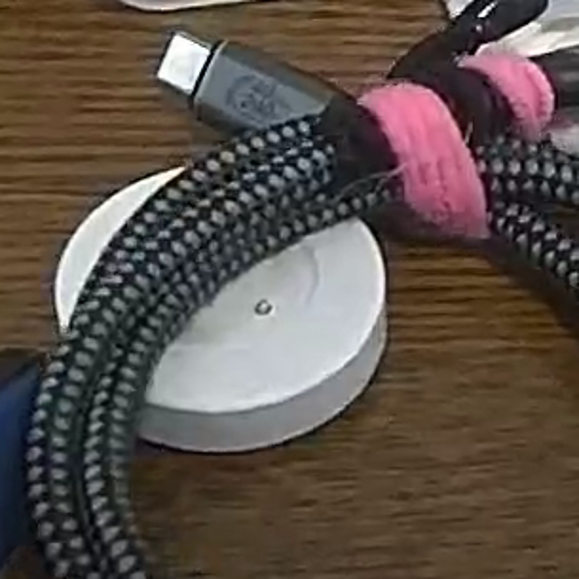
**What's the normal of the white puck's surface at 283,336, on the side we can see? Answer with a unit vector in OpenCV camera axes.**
(0.00, -0.58, -0.82)

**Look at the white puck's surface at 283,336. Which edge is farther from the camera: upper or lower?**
upper

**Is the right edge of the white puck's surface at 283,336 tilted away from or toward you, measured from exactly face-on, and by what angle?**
0°

